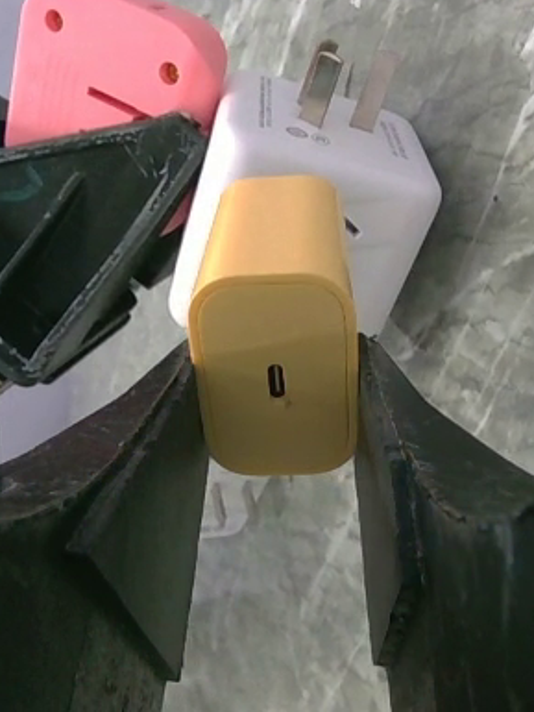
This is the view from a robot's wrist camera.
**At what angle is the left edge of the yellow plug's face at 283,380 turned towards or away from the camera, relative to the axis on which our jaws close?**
0°

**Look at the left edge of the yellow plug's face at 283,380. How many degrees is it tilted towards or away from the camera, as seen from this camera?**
3° away from the camera

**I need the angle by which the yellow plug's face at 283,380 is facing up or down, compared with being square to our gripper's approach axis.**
21° up

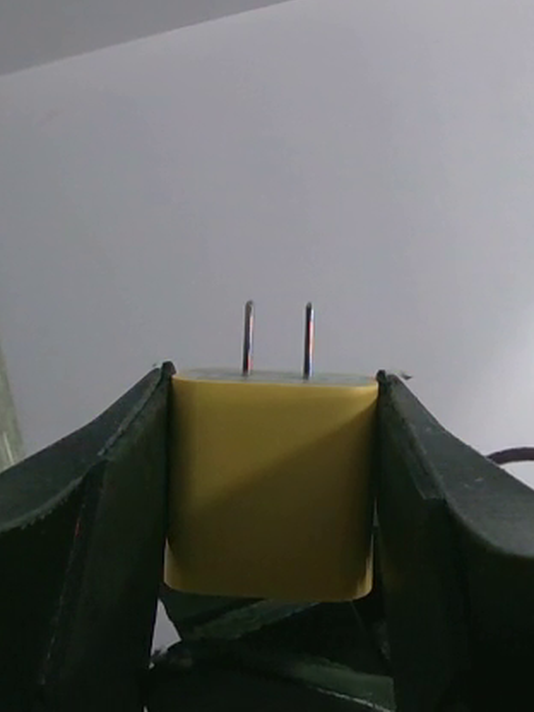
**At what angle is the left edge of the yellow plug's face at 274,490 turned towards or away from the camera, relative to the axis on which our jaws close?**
0°

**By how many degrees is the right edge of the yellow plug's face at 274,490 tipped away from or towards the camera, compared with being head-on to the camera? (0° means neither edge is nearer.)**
3° towards the camera

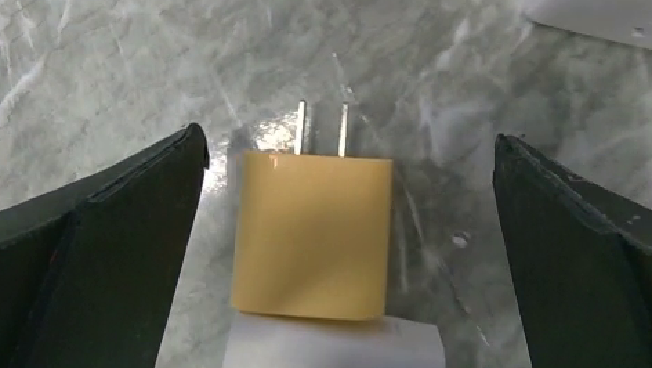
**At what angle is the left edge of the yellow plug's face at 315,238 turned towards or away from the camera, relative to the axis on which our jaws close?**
0°

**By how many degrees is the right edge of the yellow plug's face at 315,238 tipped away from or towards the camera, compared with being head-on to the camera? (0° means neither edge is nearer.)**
6° towards the camera

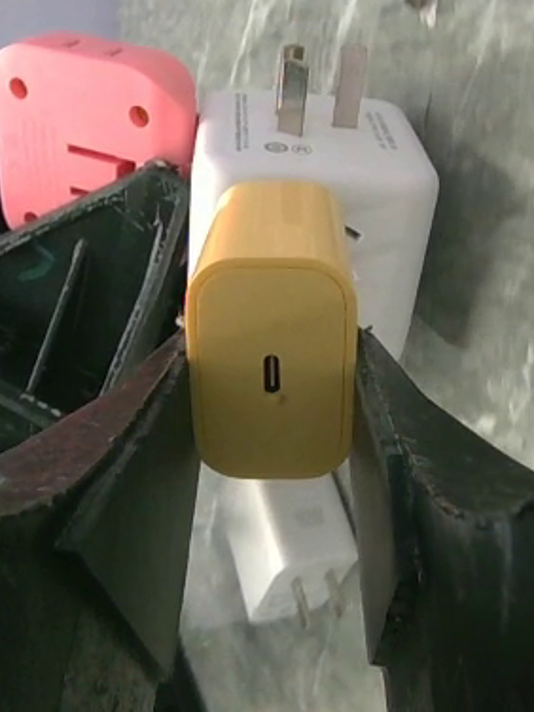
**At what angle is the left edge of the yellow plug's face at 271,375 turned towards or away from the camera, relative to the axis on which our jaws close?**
2° away from the camera

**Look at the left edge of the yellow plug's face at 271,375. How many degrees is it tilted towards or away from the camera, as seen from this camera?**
5° away from the camera

